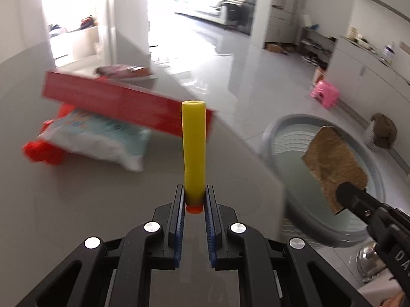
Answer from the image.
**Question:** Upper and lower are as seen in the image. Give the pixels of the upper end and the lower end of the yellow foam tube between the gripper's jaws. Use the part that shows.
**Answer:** 193,100 and 195,214

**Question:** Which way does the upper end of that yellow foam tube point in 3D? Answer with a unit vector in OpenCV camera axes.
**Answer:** (0.01, -0.94, -0.34)

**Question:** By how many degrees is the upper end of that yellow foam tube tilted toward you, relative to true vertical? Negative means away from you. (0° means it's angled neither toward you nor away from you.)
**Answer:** -29

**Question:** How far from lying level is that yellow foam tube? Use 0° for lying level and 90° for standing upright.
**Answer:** 60 degrees

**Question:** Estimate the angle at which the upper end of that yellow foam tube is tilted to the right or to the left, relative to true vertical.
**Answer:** 7 degrees to the left

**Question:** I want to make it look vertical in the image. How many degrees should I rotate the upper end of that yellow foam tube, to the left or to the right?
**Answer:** turn it 1 degree to the right

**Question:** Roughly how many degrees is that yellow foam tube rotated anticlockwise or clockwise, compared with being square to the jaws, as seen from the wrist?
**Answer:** 1 degree anticlockwise

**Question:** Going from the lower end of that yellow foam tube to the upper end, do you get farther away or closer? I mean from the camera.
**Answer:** closer

